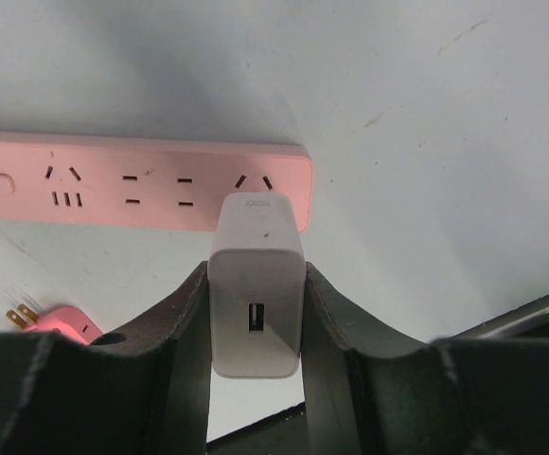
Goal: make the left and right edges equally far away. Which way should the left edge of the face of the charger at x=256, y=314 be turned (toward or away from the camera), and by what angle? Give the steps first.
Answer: Normal (right, down, forward): (0.05, 0.31, -0.95)
Result: 0°
